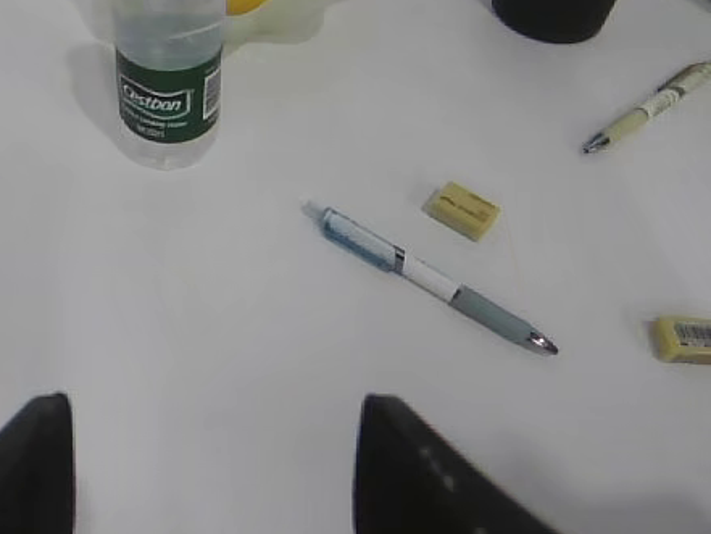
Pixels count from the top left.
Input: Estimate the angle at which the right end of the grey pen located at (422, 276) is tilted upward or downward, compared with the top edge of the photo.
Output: Down by 30 deg.
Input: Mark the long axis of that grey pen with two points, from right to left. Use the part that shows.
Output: (556, 353) and (302, 206)
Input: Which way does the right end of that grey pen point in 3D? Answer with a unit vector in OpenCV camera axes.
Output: x=0.84, y=0.51, z=-0.19
